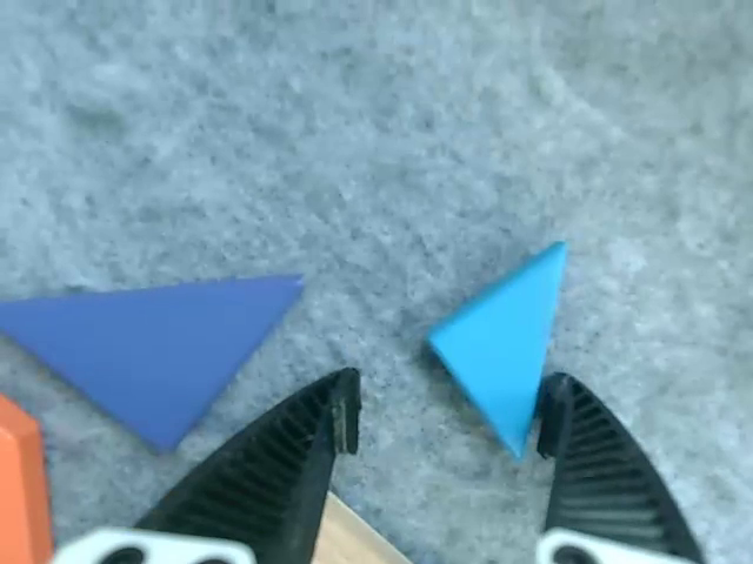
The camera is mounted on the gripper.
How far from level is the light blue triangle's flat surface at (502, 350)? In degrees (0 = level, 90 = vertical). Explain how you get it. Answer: Normal (right, down, forward): (0.00, 0.12, -0.99)
Up: (0.00, 0.12, -0.99)
Result: 0°
